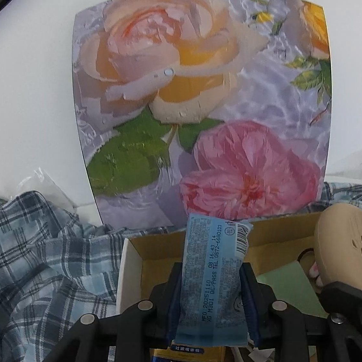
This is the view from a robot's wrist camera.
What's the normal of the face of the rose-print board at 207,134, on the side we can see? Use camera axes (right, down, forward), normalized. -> x=-0.03, y=0.35, z=-0.94
